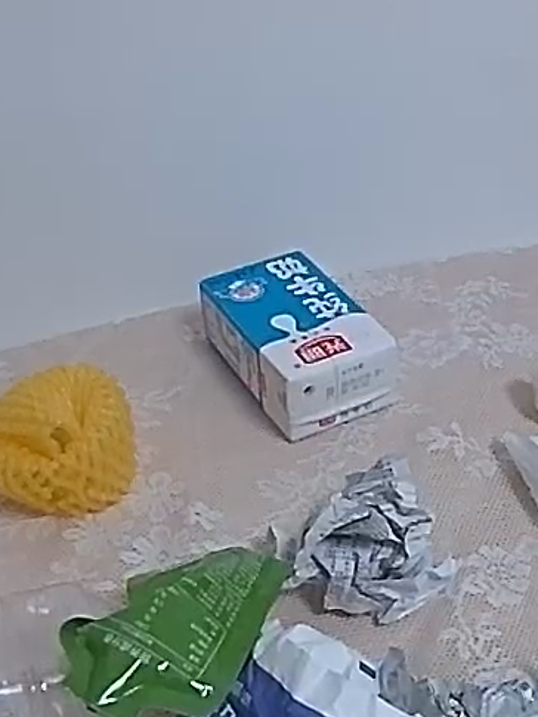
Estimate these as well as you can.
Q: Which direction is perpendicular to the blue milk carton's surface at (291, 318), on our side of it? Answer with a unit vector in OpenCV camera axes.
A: [-0.08, -0.78, -0.61]
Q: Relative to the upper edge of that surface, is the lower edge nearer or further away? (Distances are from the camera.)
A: Nearer.
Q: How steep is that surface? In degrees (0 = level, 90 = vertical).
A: 2°.
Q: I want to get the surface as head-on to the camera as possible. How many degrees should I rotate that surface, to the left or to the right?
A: Turn it right by 6°.
